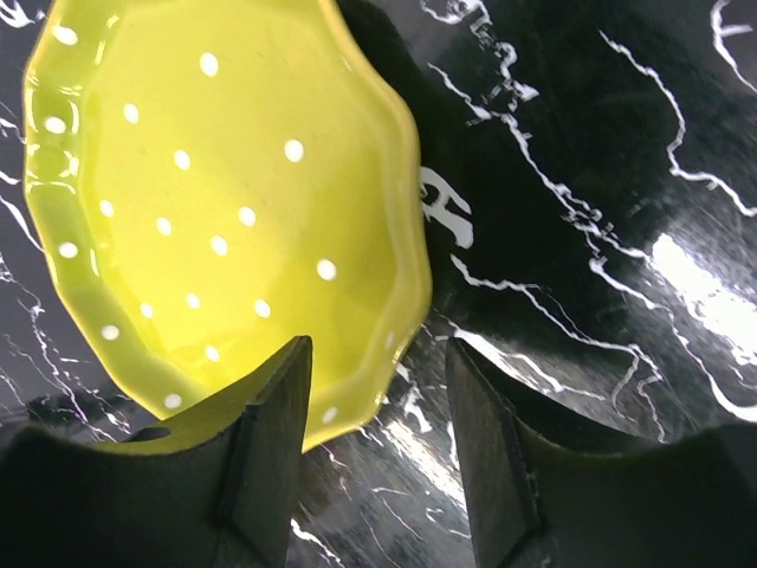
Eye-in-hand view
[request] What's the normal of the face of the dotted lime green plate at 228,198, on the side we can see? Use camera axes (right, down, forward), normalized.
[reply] (-0.42, 0.27, -0.86)
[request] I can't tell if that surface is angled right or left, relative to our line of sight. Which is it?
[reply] Left.
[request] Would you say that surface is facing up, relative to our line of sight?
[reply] No.
